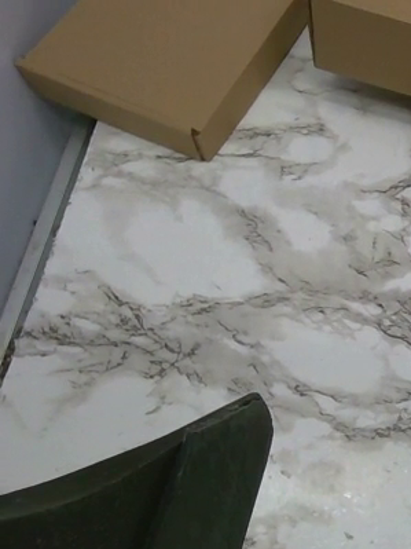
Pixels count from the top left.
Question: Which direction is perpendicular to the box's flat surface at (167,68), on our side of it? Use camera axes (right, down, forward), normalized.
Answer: (-0.24, -0.43, -0.87)

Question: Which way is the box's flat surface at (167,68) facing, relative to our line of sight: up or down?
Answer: Up.

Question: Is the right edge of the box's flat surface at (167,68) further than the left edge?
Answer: No.

